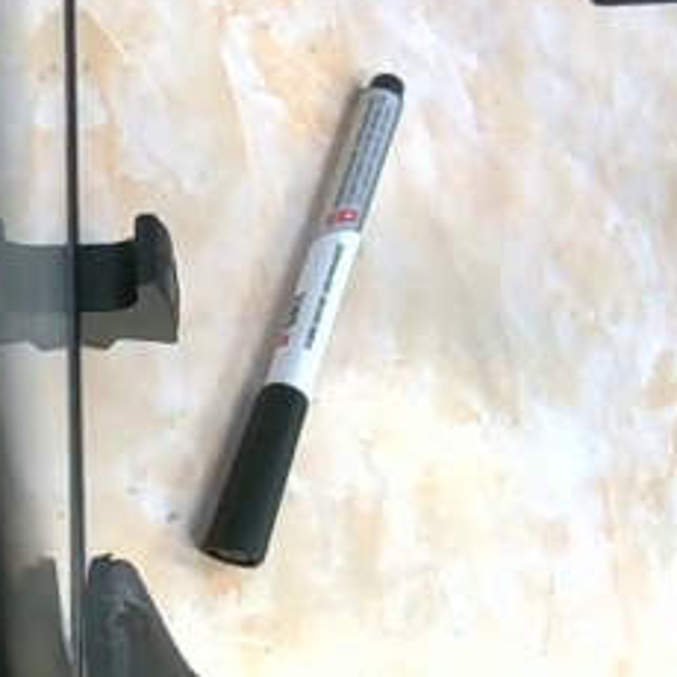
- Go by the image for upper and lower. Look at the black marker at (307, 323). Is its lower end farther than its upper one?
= no
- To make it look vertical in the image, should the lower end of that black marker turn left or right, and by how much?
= turn it right by 18°
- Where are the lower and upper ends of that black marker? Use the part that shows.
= (227, 562) and (390, 74)
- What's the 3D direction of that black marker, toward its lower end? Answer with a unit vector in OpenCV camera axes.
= [-0.23, 0.76, -0.60]
